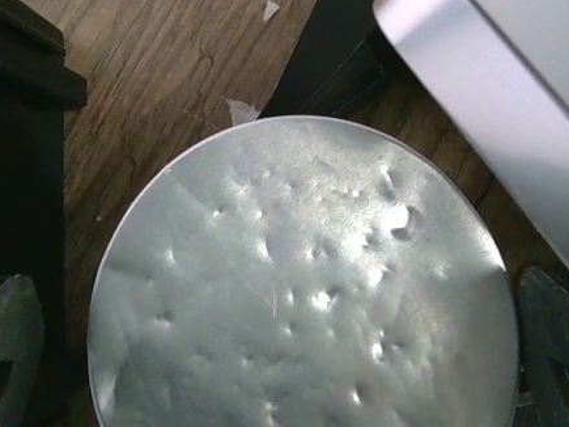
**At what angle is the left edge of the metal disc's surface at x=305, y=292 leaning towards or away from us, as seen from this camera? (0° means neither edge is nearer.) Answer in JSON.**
{"direction": "away", "degrees": 3}

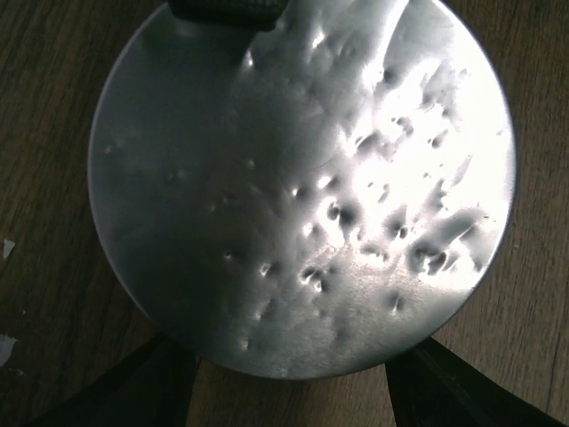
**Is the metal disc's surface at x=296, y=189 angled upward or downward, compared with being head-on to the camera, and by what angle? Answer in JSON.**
{"direction": "none", "degrees": 0}

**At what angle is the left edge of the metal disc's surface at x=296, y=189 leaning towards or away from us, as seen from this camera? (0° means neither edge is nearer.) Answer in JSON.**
{"direction": "towards", "degrees": 2}

